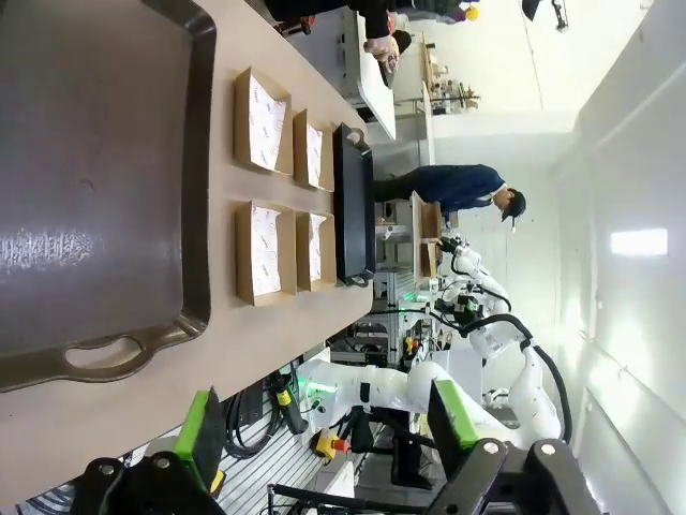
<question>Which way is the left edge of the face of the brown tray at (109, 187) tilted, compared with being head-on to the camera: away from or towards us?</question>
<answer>Towards us.</answer>
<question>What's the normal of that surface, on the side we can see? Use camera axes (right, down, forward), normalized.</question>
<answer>(0.94, -0.02, -0.33)</answer>
